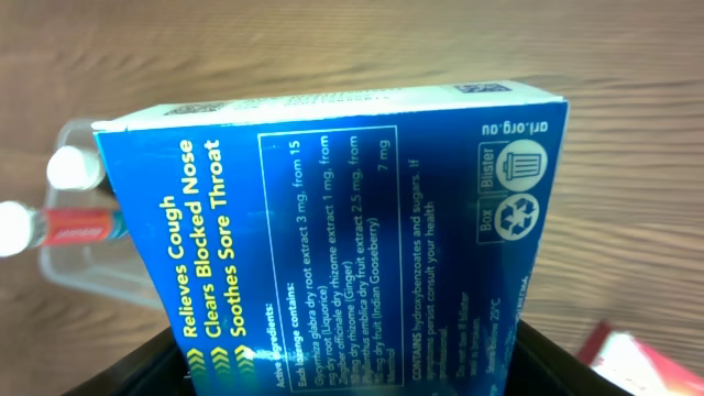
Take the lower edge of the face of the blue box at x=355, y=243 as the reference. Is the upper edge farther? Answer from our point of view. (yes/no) No
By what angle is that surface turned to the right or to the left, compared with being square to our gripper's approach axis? 0 degrees
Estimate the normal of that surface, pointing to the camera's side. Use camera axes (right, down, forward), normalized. x=0.00, y=0.29, z=-0.96
